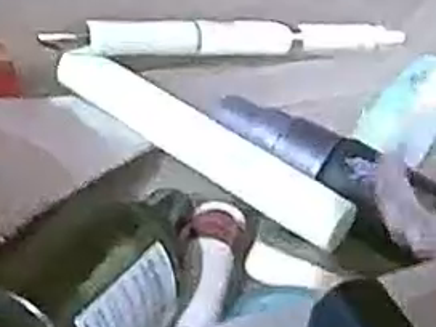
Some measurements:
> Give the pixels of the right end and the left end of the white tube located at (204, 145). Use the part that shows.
(345, 236) and (62, 54)
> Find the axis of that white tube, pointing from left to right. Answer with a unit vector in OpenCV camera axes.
(0.79, 0.51, -0.35)
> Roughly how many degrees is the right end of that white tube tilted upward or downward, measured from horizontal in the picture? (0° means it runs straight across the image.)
downward by 33 degrees
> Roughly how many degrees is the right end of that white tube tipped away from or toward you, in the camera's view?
toward me by 22 degrees
